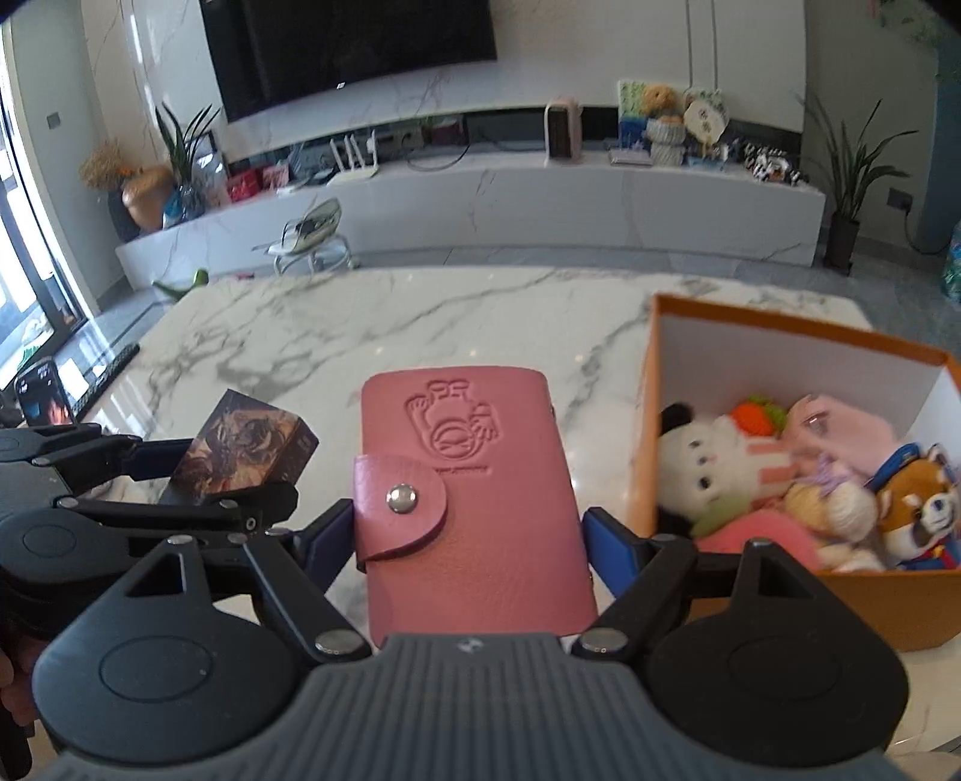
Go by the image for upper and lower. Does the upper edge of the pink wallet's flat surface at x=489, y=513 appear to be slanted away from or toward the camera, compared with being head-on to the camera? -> away
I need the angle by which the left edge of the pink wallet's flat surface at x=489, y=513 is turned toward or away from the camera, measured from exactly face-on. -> 2° toward
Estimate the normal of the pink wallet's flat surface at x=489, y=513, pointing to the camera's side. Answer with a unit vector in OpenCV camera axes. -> (0.01, -0.63, -0.78)
